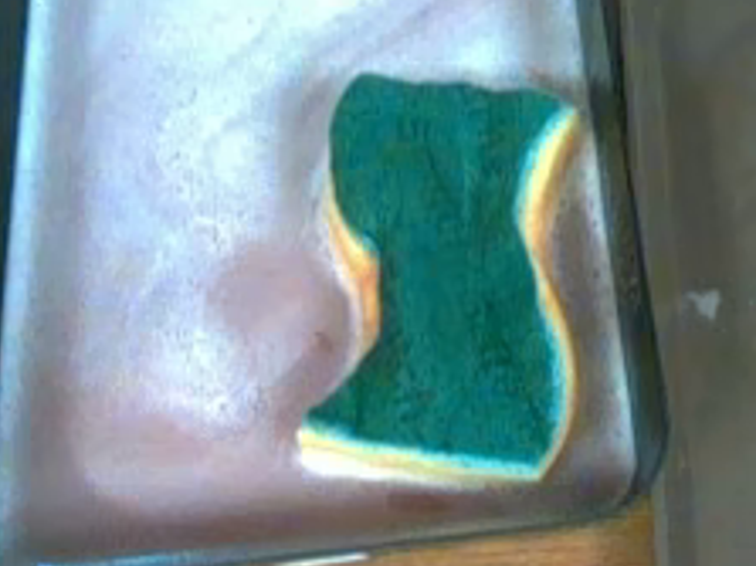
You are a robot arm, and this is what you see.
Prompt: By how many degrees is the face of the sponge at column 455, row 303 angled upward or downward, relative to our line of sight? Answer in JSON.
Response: {"direction": "up", "degrees": 25}

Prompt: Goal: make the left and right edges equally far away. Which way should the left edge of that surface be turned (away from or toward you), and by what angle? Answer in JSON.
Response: {"turn": "toward", "degrees": 1}

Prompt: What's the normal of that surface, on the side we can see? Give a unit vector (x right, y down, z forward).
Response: x=-0.07, y=-0.44, z=-0.90

